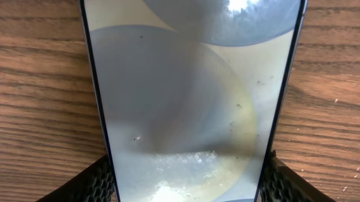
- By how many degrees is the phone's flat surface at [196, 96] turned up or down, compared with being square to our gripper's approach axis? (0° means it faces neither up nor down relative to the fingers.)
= 5° up
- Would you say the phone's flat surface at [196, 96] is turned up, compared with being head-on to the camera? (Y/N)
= N
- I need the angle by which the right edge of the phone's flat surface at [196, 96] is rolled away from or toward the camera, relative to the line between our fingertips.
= 0°
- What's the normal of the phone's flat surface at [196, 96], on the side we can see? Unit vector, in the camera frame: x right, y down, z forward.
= [-0.01, 0.35, -0.94]
